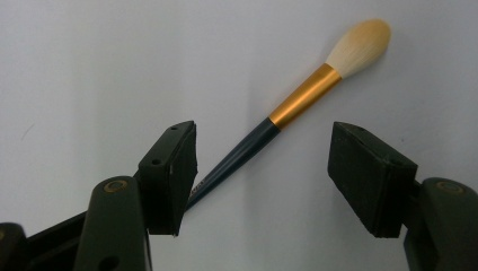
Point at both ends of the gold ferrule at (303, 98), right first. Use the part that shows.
(334, 69) and (273, 124)

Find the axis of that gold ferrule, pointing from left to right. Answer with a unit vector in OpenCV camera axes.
x=0.72, y=-0.66, z=-0.23

